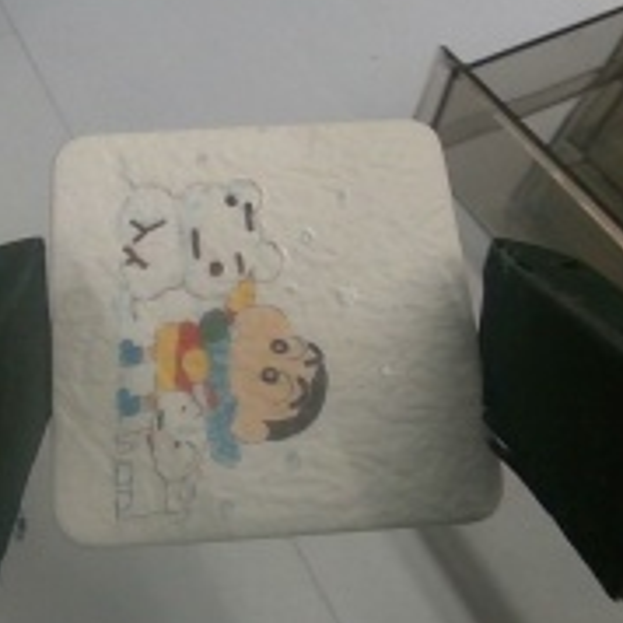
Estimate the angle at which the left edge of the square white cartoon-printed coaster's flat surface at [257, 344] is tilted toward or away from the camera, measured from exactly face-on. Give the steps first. Normal (right, down, forward): x=0.13, y=-0.25, z=-0.96
Result: toward by 4°
